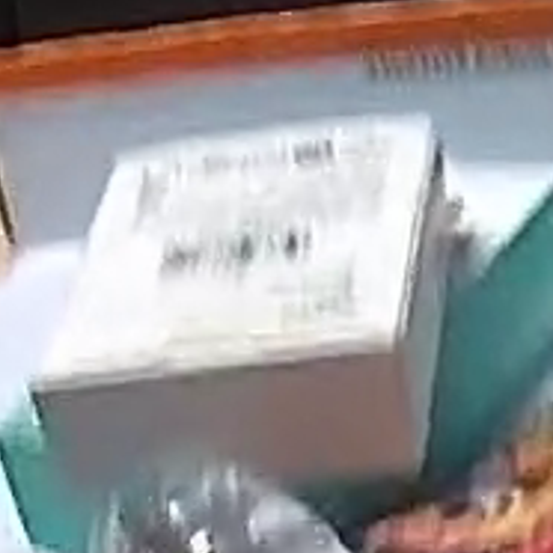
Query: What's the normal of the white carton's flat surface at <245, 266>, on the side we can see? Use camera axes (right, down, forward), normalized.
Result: (-0.19, -0.86, -0.47)
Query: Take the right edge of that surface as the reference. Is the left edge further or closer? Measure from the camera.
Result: further
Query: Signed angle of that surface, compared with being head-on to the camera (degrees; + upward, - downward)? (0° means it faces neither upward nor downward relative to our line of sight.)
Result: 62
